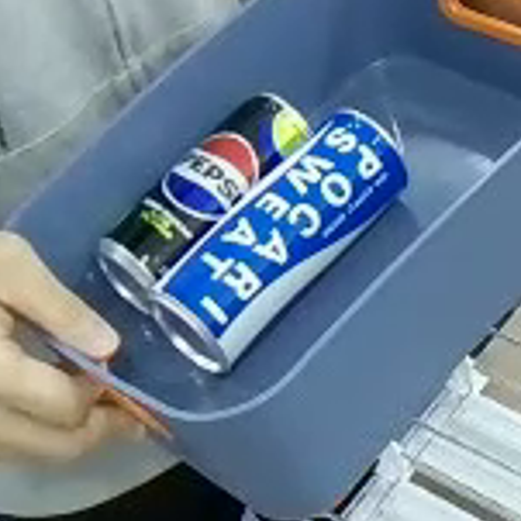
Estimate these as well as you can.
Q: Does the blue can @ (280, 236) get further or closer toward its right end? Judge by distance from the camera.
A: further
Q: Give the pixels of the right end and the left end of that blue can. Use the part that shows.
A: (390, 134) and (173, 343)
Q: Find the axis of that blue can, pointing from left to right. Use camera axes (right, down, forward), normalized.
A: x=0.68, y=-0.66, z=0.32
